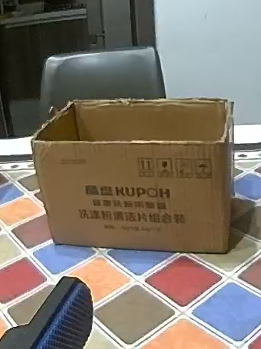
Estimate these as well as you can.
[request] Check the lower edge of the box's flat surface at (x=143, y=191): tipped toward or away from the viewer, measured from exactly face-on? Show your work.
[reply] Normal (right, down, forward): (-0.27, 0.48, -0.83)
Result: Away from the viewer.
